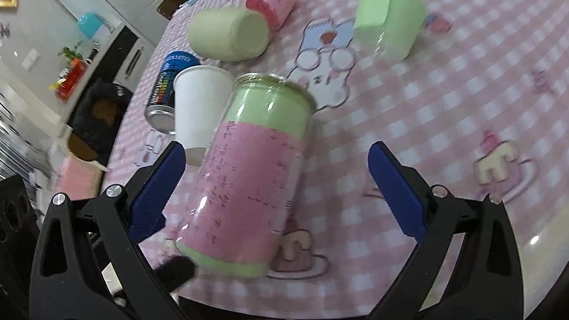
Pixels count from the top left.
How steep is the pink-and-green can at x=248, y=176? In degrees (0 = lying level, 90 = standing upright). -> 1°
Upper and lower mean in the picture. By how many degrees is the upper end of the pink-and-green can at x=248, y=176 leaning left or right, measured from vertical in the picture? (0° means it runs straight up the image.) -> 16° right
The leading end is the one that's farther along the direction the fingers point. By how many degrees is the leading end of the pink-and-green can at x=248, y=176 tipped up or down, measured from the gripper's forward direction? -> 43° up
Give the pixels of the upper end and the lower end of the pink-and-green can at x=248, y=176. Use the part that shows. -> x=277, y=76 and x=219, y=274
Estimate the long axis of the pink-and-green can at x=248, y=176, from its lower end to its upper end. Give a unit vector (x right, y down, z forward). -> (0.23, -0.95, 0.21)
